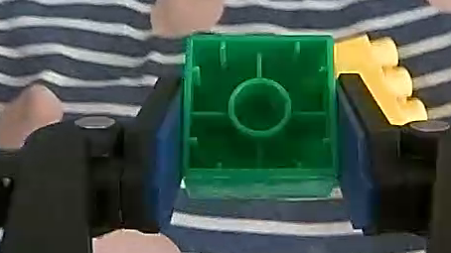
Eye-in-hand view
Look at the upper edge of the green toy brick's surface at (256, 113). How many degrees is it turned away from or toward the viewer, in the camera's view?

Away by 14°.

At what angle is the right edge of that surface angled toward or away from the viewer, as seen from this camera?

Toward by 4°.

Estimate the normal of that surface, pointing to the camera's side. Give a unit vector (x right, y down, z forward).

[-0.10, -0.22, -0.97]

